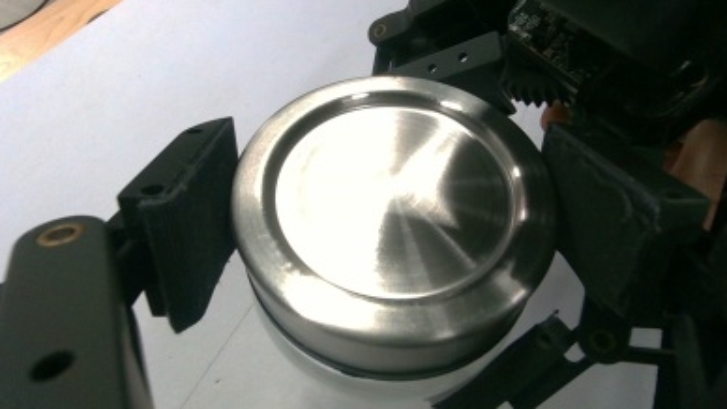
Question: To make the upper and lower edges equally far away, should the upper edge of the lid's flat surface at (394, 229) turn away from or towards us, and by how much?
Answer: Turn it 23 deg towards us

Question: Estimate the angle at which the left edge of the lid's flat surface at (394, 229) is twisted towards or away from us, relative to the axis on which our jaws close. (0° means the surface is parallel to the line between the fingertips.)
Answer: 0 deg

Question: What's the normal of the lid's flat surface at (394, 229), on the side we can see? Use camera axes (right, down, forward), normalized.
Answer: (-0.01, -0.45, -0.89)

